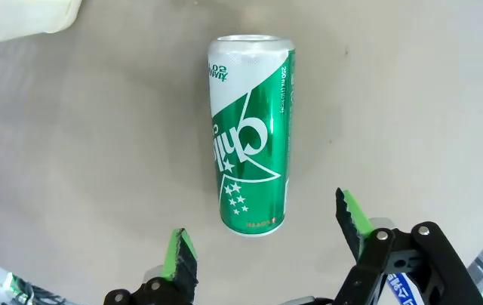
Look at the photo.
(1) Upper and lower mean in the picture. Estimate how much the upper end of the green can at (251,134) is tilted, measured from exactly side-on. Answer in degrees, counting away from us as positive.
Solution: -29
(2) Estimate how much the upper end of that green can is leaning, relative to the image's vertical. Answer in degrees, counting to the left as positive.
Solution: 1
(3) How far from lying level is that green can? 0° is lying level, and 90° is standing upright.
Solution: 2 degrees
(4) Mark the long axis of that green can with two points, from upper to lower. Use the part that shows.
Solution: (248,34) and (253,235)
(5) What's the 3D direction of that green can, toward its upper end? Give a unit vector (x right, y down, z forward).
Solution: x=-0.04, y=-0.88, z=-0.48
